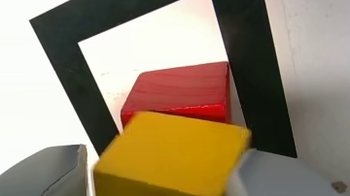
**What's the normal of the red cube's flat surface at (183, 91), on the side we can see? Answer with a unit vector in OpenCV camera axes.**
x=-0.11, y=-0.89, z=-0.43

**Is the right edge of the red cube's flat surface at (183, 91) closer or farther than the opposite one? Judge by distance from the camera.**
Closer

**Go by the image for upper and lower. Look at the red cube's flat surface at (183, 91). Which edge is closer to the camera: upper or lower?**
Lower

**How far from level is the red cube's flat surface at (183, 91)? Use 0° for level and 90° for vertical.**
89°

